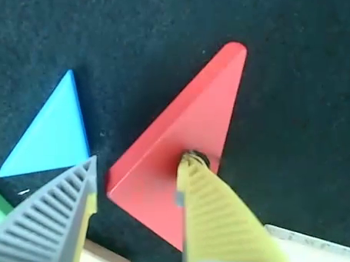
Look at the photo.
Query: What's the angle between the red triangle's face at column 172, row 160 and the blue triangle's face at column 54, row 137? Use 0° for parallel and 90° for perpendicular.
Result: 4°.
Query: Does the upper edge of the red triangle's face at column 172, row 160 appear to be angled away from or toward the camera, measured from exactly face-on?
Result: Toward the camera.
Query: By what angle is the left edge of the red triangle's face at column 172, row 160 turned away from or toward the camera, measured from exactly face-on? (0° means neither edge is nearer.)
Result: 16° toward the camera.
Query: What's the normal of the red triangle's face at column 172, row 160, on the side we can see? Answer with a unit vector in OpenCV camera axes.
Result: x=0.23, y=0.51, z=-0.83
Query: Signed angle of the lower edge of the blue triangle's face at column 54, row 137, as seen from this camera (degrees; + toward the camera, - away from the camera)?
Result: -29
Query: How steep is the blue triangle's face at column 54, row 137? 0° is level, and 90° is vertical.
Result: 3°.
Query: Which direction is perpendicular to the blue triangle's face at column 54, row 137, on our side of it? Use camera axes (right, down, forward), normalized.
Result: x=0.19, y=0.46, z=-0.87
